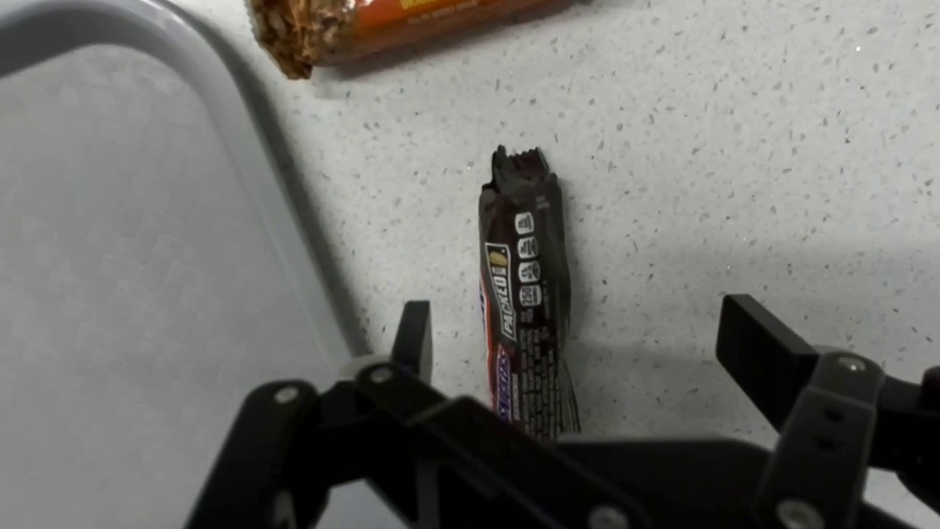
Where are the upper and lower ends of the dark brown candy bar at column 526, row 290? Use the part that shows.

column 520, row 144 and column 531, row 441

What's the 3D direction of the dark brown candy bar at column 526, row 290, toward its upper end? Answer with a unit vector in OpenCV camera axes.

[-0.06, -0.98, -0.19]

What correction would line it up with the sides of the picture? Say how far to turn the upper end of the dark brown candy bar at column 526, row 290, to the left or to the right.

turn it 2 degrees to the right

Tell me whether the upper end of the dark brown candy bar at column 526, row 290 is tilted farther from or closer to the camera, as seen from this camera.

closer to the camera

